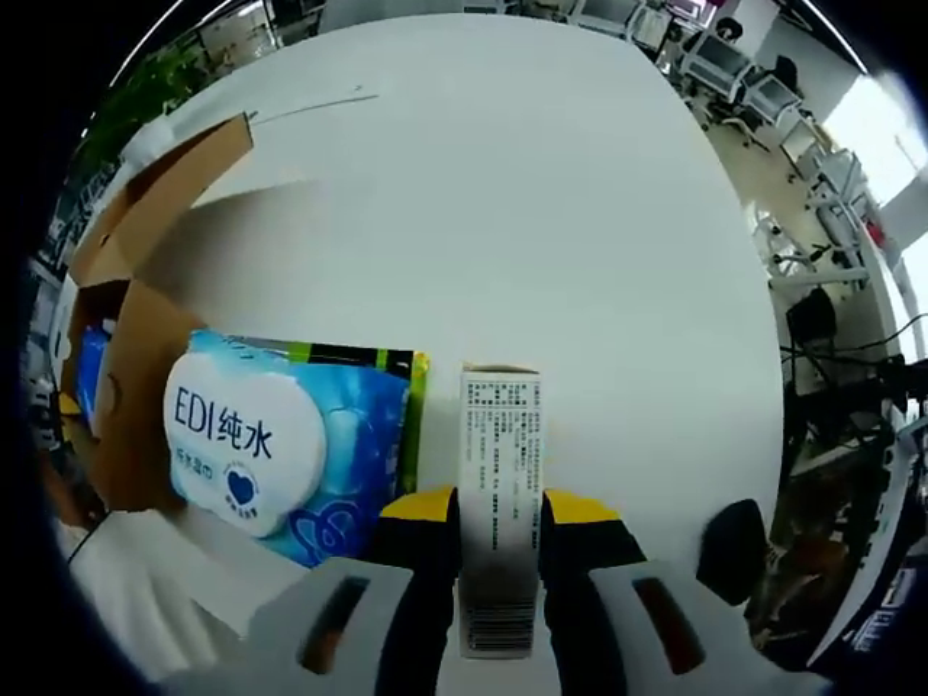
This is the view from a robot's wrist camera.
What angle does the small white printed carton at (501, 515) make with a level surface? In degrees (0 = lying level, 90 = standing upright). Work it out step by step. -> Ends: upper (500, 365); lower (501, 659)
Axis, lower to upper (right, down, forward): (0.00, -0.99, 0.15)
Up: (-0.03, -0.26, -0.96)
Result: 6 degrees
